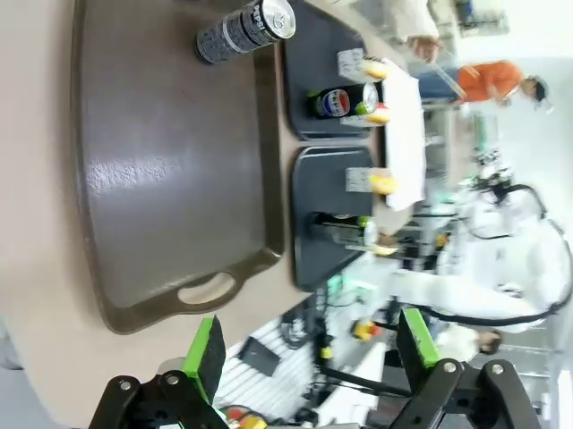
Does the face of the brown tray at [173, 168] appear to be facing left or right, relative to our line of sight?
Right
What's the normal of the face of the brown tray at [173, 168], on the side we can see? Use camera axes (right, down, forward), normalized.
(0.79, 0.07, -0.60)
